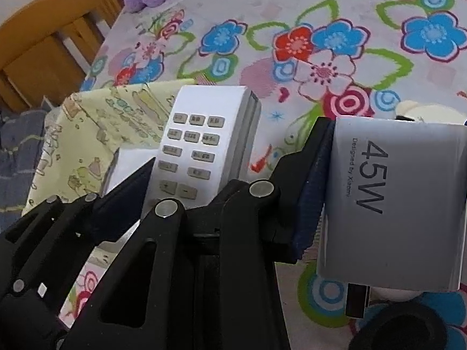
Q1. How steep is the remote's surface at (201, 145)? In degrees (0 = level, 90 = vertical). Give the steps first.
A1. Normal (right, down, forward): x=-0.50, y=-0.31, z=-0.81
Up: x=-0.48, y=-0.44, z=-0.76
Result: 8 deg

